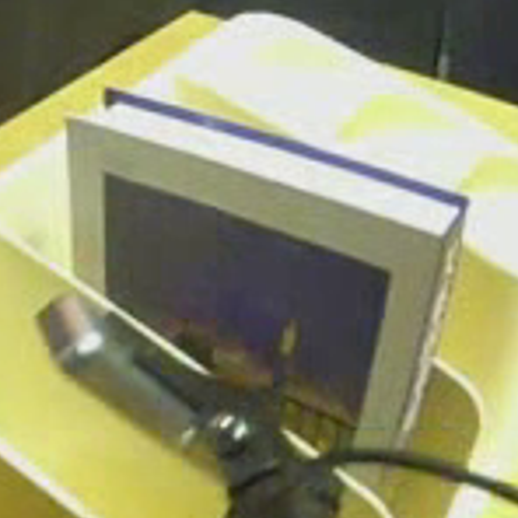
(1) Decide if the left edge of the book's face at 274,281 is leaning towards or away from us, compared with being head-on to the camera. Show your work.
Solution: Normal (right, down, forward): [-0.44, 0.54, -0.72]
Result: away
